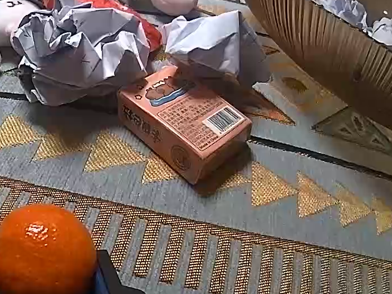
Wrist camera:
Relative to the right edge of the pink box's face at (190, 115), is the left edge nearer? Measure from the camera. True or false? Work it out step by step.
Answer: Normal (right, down, forward): x=0.21, y=-0.67, z=-0.71
Result: true
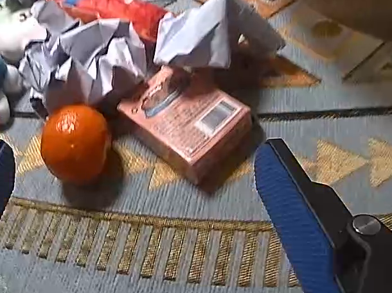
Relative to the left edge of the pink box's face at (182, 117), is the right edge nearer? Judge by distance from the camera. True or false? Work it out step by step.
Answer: Normal (right, down, forward): x=-0.17, y=-0.53, z=-0.83
Result: true
